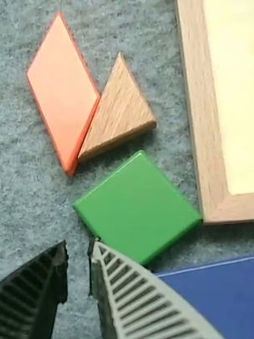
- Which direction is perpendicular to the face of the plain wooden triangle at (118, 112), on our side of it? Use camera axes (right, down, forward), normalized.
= (-0.08, -0.27, -0.96)
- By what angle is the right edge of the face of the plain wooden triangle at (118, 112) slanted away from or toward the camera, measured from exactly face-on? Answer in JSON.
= {"direction": "toward", "degrees": 6}
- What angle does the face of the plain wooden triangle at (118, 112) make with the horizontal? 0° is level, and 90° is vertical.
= 1°
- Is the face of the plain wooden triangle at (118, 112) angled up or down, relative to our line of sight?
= up
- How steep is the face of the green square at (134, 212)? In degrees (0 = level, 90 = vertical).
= 1°
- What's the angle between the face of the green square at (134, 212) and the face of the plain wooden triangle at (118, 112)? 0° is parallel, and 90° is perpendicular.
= 1°
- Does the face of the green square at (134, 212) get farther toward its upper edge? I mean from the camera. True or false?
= true
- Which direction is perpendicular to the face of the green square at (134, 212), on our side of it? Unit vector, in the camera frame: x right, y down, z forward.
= (-0.07, -0.28, -0.96)
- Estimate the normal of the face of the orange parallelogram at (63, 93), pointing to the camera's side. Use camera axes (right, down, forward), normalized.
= (-0.07, -0.29, -0.95)
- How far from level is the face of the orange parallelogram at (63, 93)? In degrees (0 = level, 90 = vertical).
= 1°
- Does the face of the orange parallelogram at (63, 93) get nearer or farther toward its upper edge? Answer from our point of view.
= farther
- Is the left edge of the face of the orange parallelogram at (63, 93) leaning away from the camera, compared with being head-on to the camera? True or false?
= true
